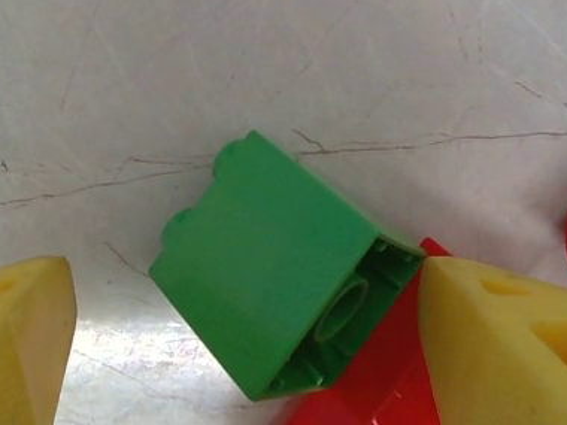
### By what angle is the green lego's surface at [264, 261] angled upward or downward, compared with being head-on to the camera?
8° up

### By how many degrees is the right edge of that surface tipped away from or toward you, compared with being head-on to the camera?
24° toward

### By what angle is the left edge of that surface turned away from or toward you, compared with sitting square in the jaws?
25° away

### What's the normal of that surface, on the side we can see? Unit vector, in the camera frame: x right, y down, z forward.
x=-0.37, y=-0.19, z=-0.91

